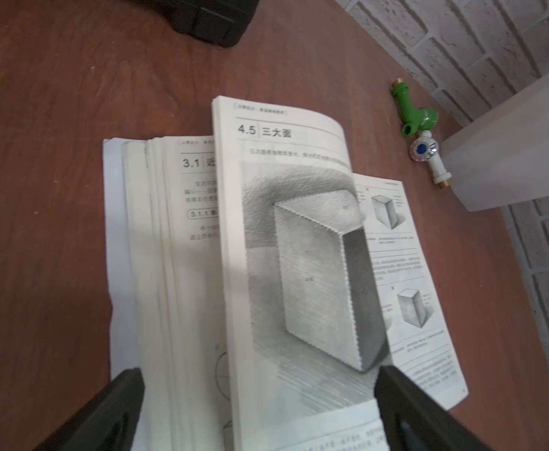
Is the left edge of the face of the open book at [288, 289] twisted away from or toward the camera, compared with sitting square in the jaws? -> toward
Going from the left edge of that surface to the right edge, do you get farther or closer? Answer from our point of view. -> farther
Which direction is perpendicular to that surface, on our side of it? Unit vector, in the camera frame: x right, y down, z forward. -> [0.43, -0.31, -0.85]
